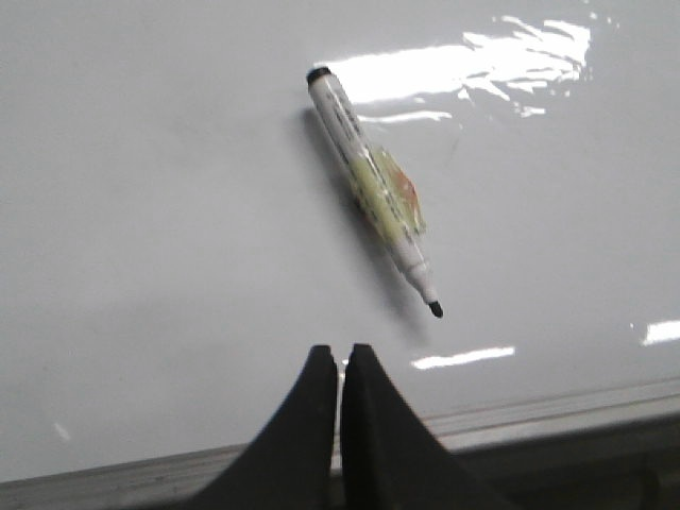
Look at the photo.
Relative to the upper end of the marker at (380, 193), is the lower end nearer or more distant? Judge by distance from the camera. Nearer.
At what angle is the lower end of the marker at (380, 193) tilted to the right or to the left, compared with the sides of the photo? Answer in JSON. {"direction": "right", "degrees": 27}
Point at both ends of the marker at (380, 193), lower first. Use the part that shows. (442, 315) and (316, 67)
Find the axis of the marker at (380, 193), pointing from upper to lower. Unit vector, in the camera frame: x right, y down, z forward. x=0.44, y=0.89, z=-0.08
